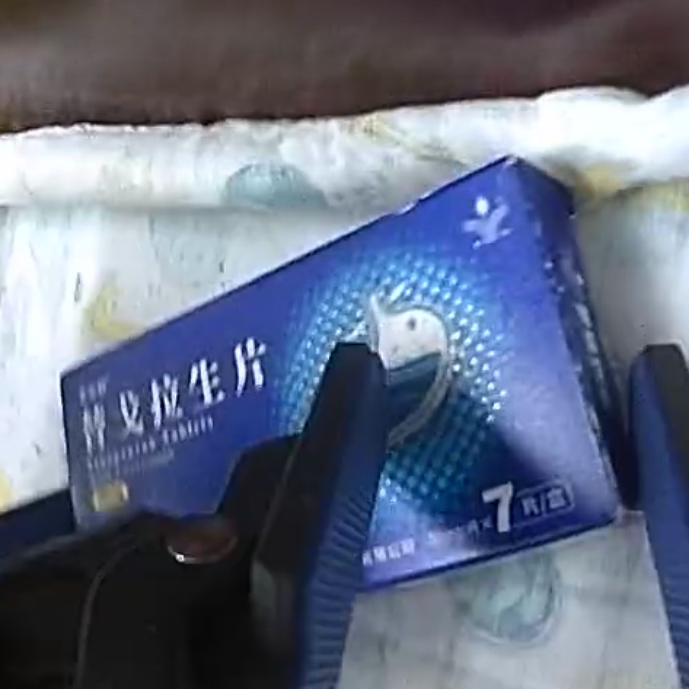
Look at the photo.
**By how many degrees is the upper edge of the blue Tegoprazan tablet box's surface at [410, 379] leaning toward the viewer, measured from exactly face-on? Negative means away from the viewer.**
-4

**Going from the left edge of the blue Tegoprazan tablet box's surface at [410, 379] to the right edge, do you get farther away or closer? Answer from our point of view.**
Closer.

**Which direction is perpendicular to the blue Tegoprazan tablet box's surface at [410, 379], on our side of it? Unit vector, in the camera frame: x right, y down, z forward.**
x=-0.62, y=-0.09, z=-0.78

